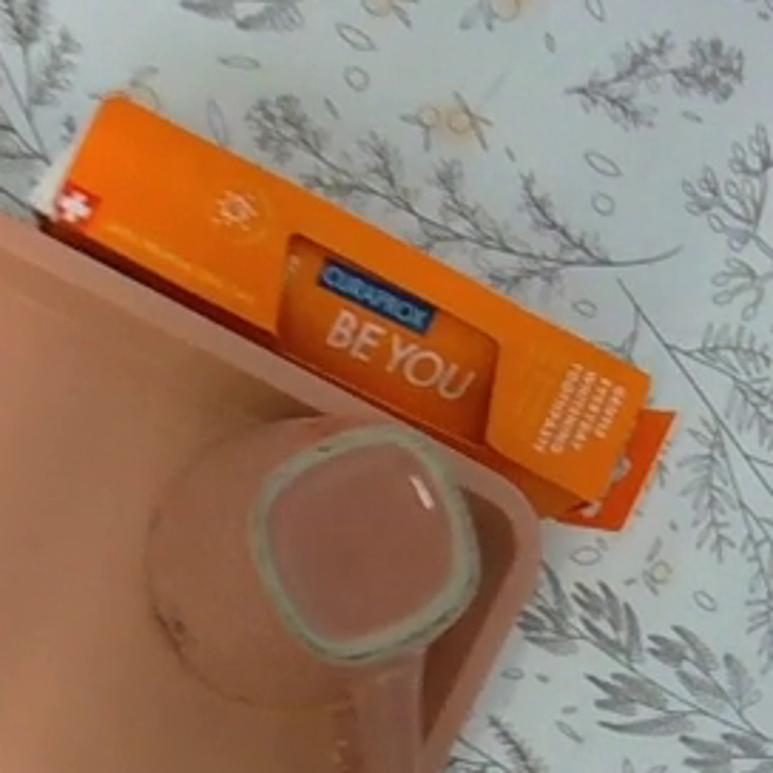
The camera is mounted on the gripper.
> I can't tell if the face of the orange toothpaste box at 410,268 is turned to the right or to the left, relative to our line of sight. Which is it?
To the right.
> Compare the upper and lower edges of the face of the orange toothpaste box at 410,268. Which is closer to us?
The lower edge.
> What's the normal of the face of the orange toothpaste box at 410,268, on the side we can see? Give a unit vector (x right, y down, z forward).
(0.30, -0.16, -0.94)
